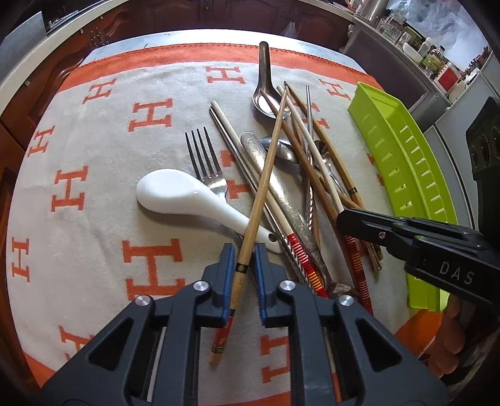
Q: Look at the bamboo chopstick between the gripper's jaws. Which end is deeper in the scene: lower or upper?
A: The upper end.
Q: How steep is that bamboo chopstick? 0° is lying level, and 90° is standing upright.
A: 3 deg.
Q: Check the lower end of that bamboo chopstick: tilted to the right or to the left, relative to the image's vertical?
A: To the left.
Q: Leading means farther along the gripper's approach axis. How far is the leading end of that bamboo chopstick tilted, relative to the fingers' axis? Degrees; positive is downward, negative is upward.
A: -53
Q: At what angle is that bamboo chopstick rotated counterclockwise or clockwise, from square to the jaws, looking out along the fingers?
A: Clockwise by 18 deg.
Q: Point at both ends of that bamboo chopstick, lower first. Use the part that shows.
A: (223, 336) and (285, 90)
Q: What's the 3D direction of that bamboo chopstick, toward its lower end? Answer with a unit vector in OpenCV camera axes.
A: x=-0.24, y=0.91, z=-0.34
